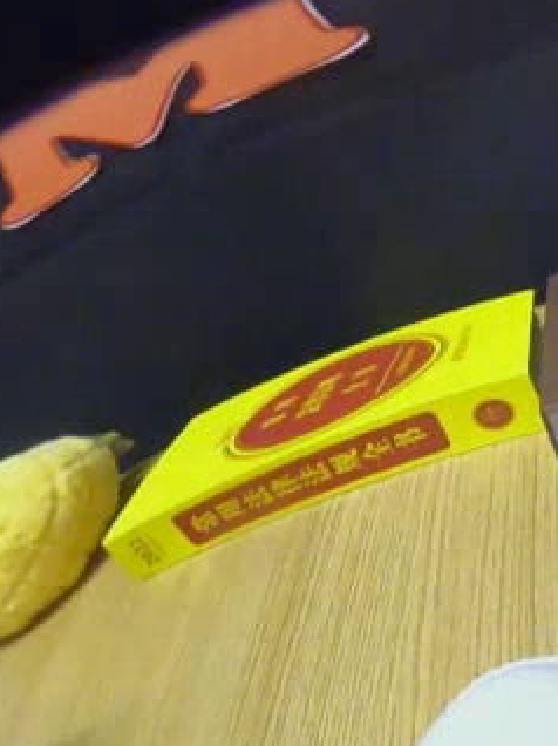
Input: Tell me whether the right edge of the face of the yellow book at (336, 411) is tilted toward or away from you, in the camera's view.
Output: Toward.
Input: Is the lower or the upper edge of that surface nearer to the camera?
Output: The lower edge.
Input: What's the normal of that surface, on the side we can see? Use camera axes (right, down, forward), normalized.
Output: x=-0.50, y=-0.83, z=-0.24
